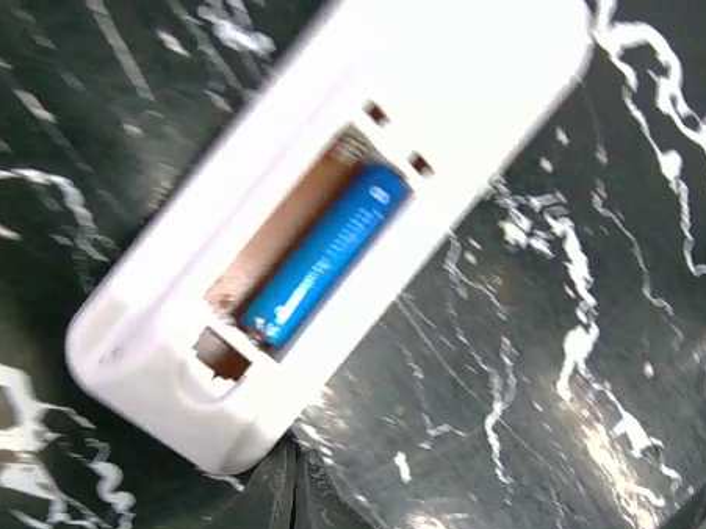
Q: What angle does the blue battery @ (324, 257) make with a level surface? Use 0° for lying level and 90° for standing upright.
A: 1°.
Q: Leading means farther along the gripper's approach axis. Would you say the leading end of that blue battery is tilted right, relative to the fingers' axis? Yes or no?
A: Yes.
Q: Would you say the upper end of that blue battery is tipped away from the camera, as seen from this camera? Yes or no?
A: Yes.
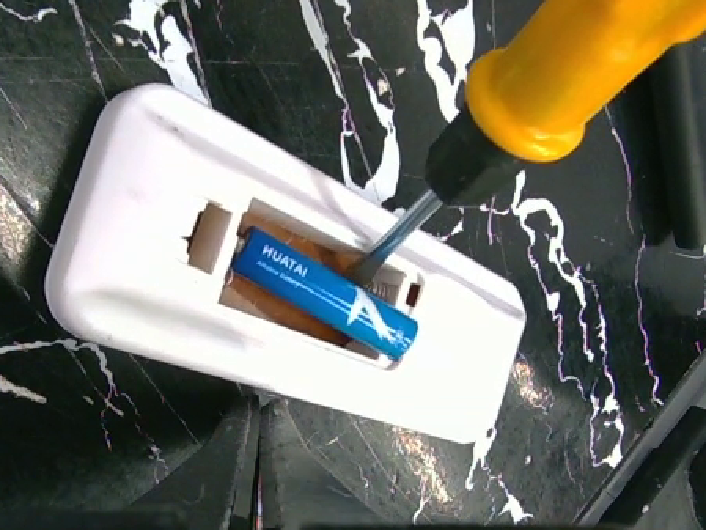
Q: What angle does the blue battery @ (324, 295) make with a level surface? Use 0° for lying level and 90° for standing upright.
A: 14°.
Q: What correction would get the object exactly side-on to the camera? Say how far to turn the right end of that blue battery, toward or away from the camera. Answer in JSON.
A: {"turn": "toward", "degrees": 25}
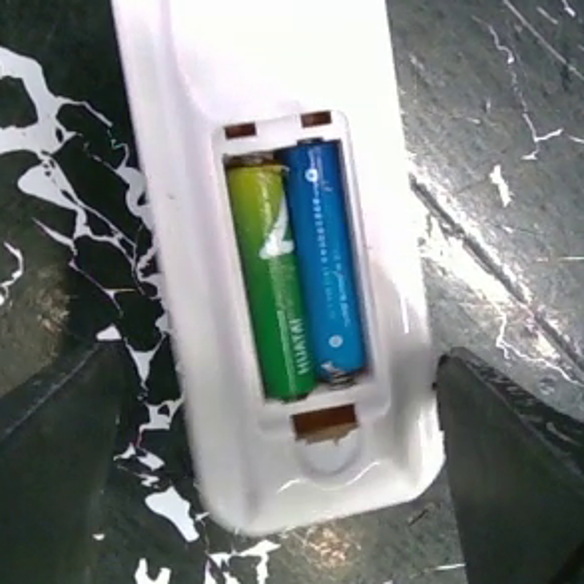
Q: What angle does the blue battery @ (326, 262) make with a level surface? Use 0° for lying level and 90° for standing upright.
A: 1°.
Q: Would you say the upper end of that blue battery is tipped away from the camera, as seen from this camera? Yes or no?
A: No.
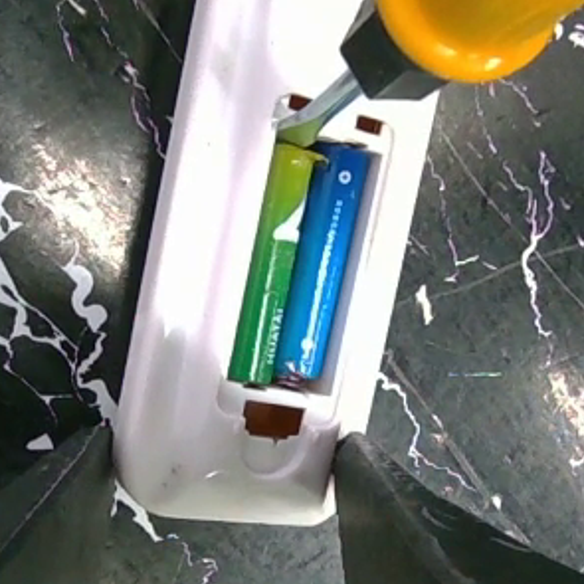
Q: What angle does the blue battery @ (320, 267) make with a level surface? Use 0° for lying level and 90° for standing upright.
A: 2°.
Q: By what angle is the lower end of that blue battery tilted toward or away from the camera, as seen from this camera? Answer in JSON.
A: {"direction": "away", "degrees": 1}
